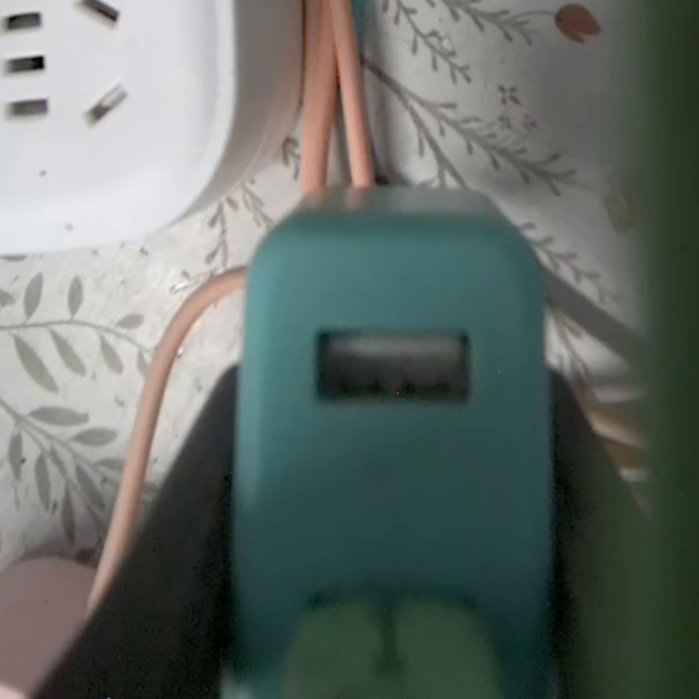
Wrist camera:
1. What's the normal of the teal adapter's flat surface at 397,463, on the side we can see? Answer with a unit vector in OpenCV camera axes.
(-0.08, 0.16, -0.98)
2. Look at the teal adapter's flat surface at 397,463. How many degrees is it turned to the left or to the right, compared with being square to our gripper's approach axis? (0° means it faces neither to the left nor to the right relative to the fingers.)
3 degrees left
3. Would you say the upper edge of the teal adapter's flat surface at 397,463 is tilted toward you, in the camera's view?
yes
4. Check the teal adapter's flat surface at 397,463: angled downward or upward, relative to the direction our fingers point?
up
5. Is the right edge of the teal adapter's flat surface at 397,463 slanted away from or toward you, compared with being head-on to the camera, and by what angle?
1 degree toward
